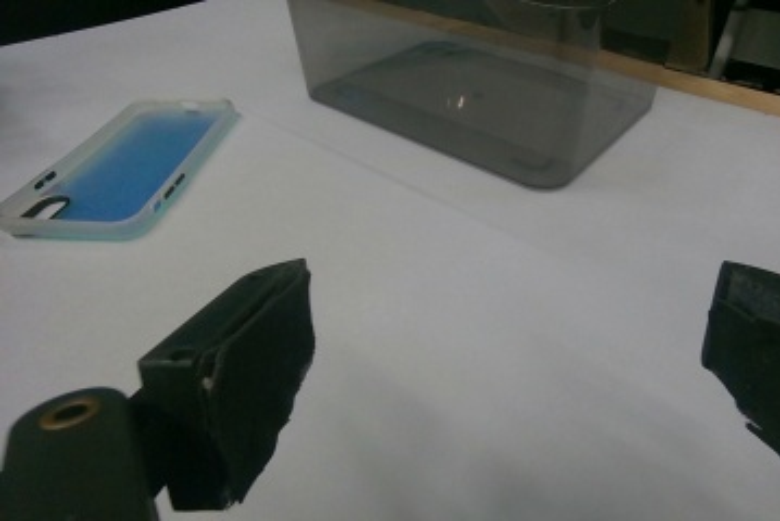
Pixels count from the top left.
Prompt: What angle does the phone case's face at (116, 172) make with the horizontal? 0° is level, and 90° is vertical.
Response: 1°

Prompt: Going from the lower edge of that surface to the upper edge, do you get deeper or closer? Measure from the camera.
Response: deeper

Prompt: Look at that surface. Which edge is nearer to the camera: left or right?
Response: the right edge

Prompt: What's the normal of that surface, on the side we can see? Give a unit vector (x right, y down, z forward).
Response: x=-0.11, y=-0.74, z=-0.66

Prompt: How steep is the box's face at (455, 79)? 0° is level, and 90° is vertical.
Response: 90°

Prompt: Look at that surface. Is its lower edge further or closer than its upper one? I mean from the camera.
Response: further

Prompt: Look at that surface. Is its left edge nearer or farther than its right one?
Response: farther

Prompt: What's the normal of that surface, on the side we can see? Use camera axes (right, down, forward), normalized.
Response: x=-0.69, y=0.55, z=-0.48

